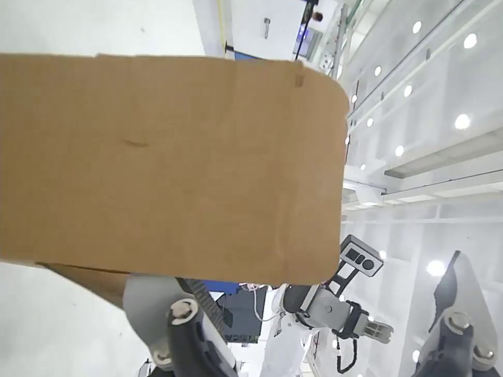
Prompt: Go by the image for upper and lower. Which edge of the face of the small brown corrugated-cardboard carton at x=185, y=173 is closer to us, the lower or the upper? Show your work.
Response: Normal (right, down, forward): (-0.19, -0.30, -0.93)
Result: Lower

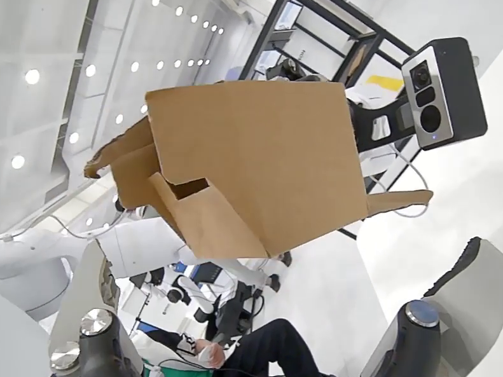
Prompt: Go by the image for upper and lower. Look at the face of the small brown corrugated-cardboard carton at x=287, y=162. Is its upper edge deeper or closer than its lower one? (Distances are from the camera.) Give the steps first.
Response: Normal (right, down, forward): (0.52, -0.13, -0.84)
Result: Deeper

